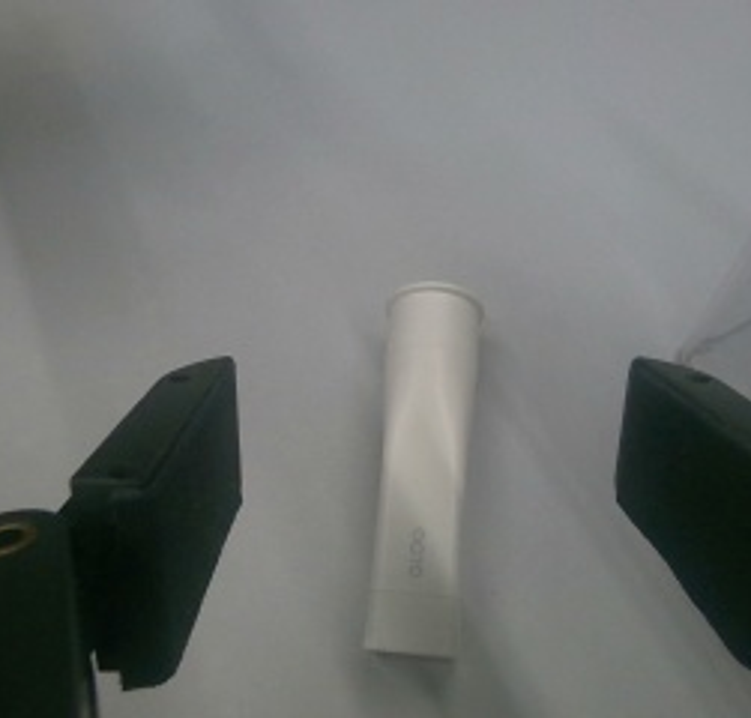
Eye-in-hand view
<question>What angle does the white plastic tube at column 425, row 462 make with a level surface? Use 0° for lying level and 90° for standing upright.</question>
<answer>1°.</answer>
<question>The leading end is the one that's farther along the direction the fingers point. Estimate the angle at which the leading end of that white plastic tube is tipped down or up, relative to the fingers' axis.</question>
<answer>Up by 45°.</answer>
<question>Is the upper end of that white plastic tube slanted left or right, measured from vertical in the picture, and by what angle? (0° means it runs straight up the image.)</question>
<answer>Right by 5°.</answer>
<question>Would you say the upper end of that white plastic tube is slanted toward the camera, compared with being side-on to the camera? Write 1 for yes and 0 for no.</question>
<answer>0</answer>
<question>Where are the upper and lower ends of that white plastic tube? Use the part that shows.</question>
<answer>column 440, row 285 and column 408, row 654</answer>
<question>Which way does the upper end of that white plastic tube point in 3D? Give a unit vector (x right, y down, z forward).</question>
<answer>(0.12, -0.88, 0.46)</answer>
